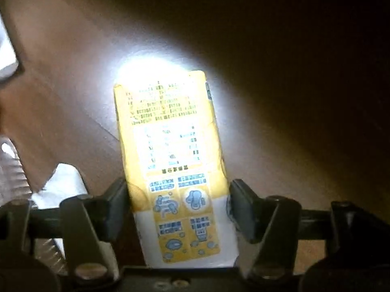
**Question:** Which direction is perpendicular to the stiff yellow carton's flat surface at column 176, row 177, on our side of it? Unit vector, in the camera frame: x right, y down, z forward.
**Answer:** x=0.11, y=-0.03, z=-0.99

